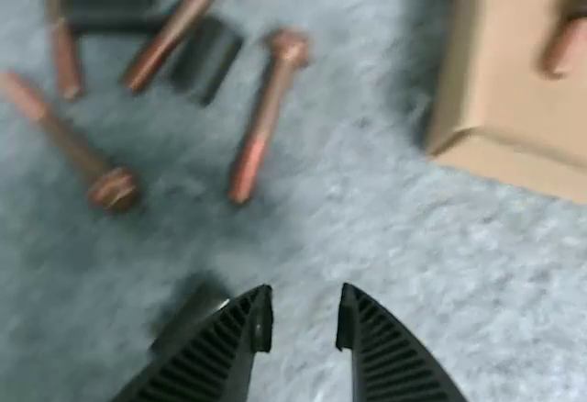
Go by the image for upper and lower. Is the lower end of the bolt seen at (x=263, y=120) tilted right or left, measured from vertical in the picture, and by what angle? left by 20°
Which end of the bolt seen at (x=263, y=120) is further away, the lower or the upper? upper
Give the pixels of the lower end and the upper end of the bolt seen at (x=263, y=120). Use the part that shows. (x=233, y=202) and (x=296, y=30)
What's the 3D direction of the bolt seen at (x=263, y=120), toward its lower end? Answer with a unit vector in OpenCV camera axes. [-0.33, 0.94, -0.11]
